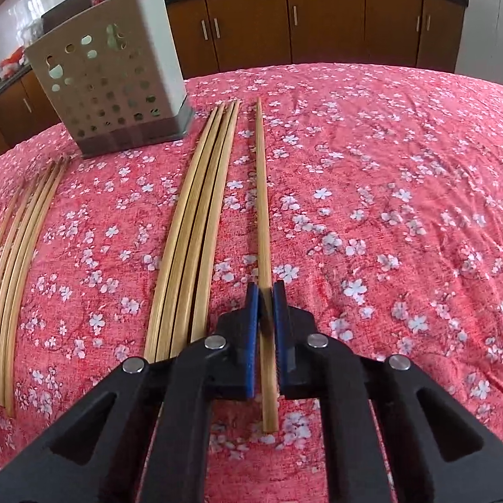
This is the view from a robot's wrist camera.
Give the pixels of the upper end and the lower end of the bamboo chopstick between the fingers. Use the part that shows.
(259, 98) and (271, 432)
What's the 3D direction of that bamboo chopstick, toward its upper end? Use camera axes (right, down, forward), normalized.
[0.00, -0.85, 0.52]
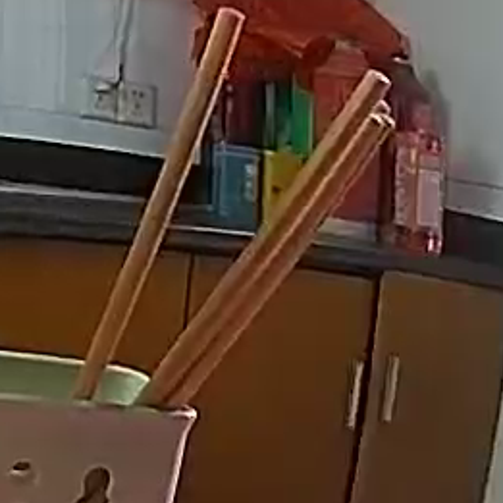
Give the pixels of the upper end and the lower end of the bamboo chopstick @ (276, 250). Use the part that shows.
(390, 86) and (154, 411)
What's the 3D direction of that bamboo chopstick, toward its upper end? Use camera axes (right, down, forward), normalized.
[0.61, -0.78, -0.14]
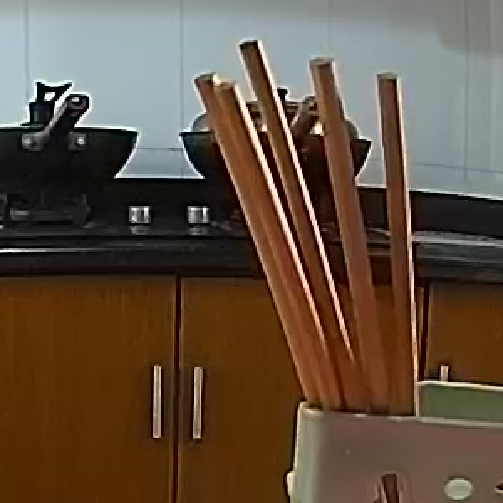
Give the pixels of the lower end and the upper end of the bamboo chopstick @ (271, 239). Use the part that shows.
(326, 408) and (210, 73)
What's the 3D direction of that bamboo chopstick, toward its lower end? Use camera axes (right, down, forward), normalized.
[0.29, 0.86, 0.42]
